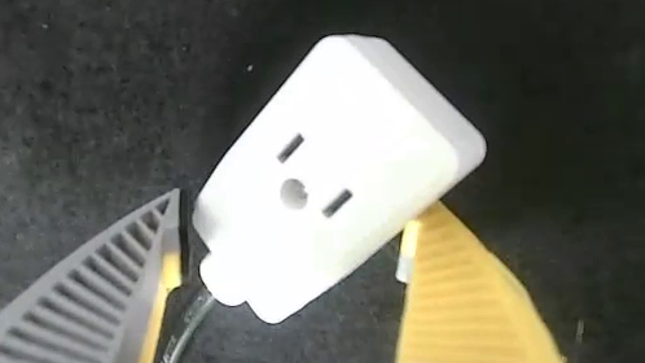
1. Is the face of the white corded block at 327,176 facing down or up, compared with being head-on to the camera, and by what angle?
Down by 17°.
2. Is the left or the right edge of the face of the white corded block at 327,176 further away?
Left.
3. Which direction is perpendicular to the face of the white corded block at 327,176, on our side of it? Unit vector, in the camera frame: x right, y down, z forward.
(-0.40, 0.27, -0.88)
